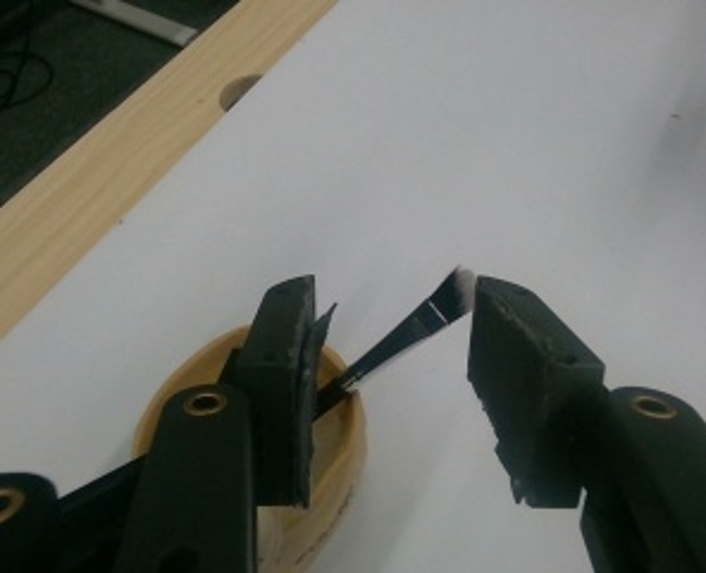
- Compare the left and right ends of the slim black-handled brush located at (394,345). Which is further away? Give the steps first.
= Ends: right (477,280); left (310,409)
Axis, left to right (right, down, forward): x=0.69, y=-0.61, z=-0.39
Result: left
